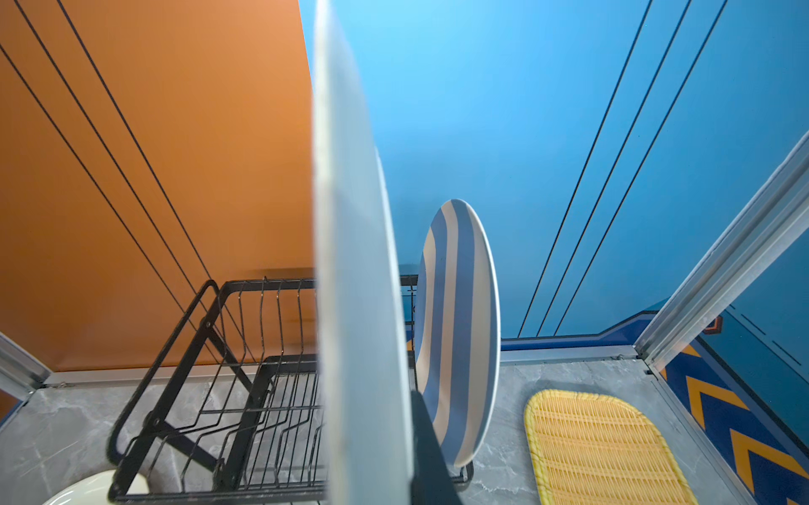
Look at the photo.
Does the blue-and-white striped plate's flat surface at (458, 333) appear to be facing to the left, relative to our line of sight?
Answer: yes
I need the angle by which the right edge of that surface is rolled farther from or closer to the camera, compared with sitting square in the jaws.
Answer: closer to the camera by 81 deg
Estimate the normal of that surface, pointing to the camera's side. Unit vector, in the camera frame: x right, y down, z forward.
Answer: (-0.98, -0.05, -0.18)
